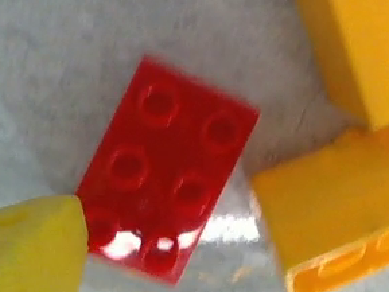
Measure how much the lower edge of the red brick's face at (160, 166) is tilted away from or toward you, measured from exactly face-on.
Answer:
away by 17°
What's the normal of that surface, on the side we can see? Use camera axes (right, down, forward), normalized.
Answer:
(0.08, 0.25, -0.96)
